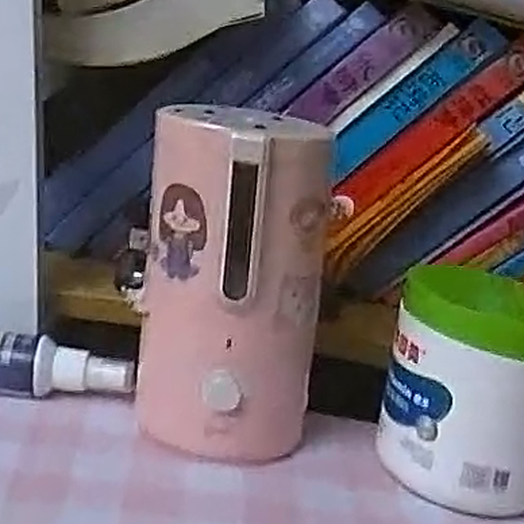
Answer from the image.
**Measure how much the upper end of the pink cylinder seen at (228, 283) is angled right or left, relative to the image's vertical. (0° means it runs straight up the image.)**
6 deg right

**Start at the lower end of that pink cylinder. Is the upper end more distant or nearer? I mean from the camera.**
Nearer

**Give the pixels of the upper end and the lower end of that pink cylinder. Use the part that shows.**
(245, 110) and (207, 458)

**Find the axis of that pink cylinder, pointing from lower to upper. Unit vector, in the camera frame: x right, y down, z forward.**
(0.14, -0.95, -0.27)

